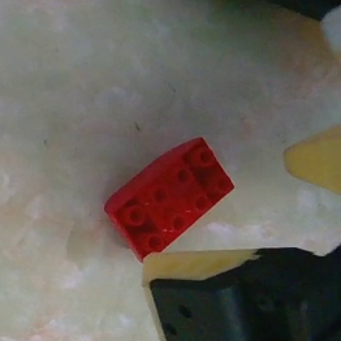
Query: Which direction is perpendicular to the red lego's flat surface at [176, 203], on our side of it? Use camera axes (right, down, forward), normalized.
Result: x=0.57, y=-0.08, z=-0.82
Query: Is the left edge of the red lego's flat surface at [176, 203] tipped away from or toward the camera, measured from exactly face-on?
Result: Toward
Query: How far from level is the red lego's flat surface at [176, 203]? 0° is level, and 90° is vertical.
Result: 2°
